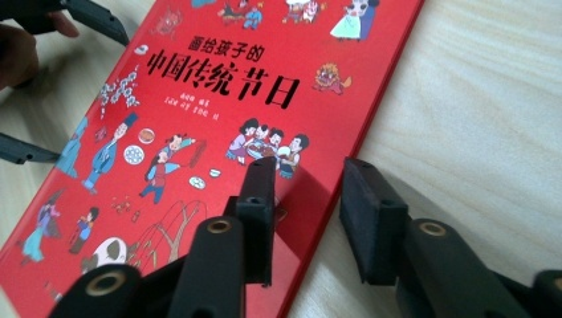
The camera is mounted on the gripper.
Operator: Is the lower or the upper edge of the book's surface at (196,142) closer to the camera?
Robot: lower
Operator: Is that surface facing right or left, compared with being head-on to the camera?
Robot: left
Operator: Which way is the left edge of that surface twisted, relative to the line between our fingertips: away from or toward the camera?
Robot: away
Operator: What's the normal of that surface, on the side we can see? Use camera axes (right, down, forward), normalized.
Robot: (-0.36, -0.33, -0.87)
